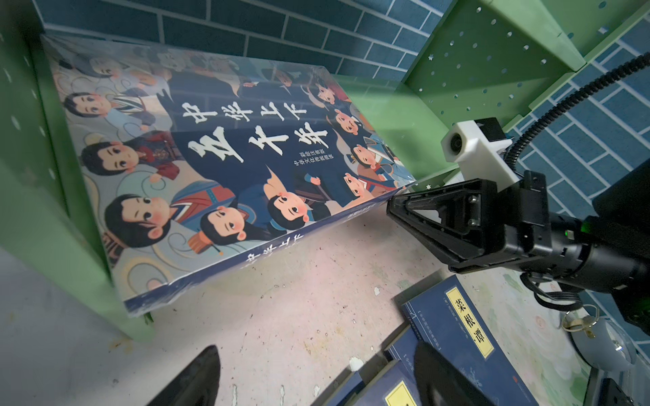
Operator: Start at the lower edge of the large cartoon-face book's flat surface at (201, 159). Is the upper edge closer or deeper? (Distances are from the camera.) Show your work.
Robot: Normal (right, down, forward): (0.40, -0.59, -0.70)
Result: deeper
